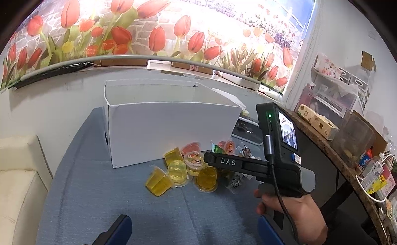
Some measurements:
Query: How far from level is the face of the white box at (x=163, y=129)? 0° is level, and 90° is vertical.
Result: 90°.
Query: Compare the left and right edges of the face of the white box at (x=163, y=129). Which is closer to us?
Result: Left.
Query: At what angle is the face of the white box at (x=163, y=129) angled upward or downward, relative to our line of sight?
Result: 32° down.
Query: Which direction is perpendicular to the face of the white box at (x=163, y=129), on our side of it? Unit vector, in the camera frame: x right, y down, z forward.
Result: x=0.53, y=0.47, z=-0.70
